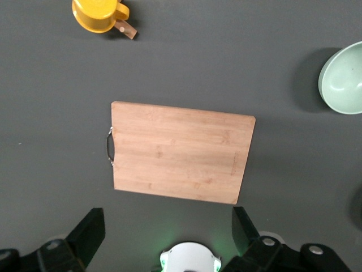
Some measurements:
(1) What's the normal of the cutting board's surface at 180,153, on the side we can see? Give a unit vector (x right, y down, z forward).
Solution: x=-0.09, y=0.36, z=-0.93
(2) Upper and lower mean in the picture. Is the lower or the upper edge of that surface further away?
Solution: the lower edge
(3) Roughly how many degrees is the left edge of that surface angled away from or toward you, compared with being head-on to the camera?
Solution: away from me by 6°
